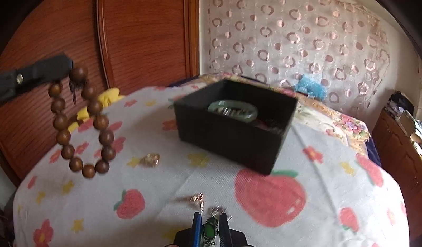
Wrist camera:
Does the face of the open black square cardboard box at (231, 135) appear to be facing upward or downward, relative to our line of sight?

Down

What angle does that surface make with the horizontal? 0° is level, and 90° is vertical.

90 deg

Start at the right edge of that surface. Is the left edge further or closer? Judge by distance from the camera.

Further

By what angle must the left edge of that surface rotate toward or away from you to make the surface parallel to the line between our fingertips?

Turn it 32 deg toward me

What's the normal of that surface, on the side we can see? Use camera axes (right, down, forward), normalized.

x=-0.53, y=0.44, z=-0.72

